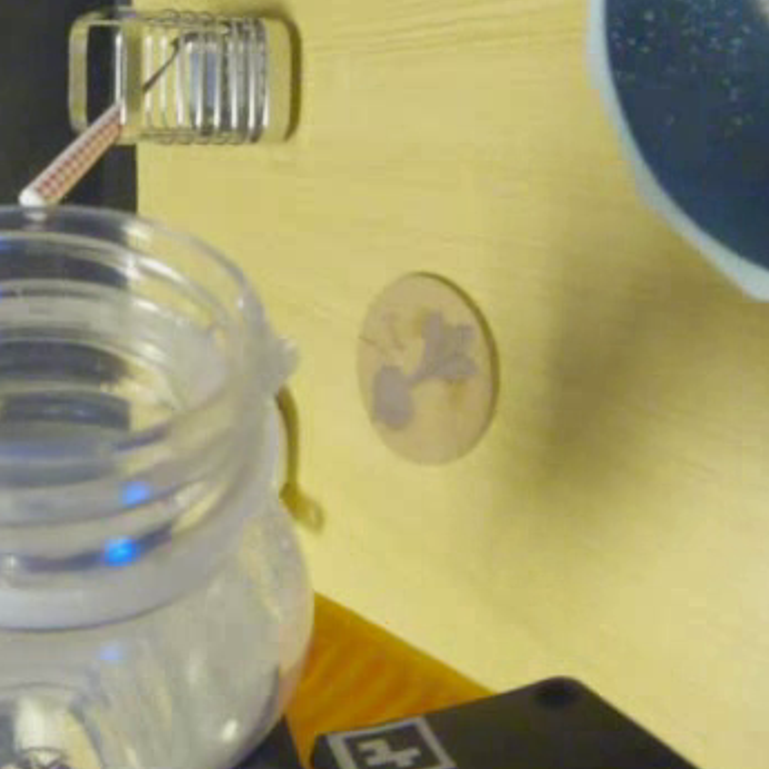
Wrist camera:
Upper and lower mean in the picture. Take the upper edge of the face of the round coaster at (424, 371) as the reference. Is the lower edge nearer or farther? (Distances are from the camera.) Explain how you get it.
Normal (right, down, forward): x=-0.79, y=0.11, z=-0.60
Result: Farther.
